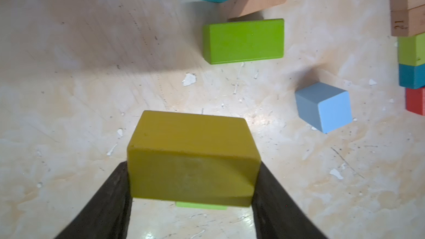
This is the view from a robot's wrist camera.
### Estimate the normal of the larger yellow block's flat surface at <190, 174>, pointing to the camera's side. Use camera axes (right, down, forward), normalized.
[0.09, 0.52, -0.85]

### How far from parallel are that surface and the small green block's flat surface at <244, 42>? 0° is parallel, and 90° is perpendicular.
10°

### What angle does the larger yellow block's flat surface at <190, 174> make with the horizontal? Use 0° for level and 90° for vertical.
11°

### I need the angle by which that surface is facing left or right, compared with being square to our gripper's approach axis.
2° left

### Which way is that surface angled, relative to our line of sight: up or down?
down

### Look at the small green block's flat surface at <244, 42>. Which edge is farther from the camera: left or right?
right

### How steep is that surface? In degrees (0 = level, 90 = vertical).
1°

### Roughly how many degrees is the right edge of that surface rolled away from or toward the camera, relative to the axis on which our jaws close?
7° away

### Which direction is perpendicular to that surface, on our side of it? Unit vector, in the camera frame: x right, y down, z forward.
[0.24, 0.44, -0.86]

